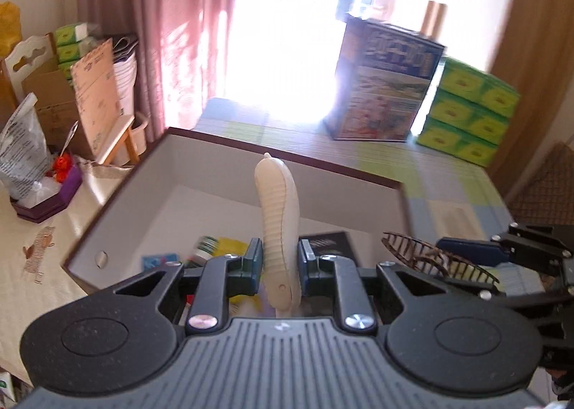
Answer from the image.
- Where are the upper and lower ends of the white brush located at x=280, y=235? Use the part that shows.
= x=276, y=152 and x=284, y=316
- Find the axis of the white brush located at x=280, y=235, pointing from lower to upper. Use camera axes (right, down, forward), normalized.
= x=-0.05, y=-0.91, z=0.41
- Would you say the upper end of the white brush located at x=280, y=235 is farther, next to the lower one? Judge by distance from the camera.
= Yes
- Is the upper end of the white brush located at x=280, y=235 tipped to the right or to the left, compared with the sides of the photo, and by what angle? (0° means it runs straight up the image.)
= 3° to the left
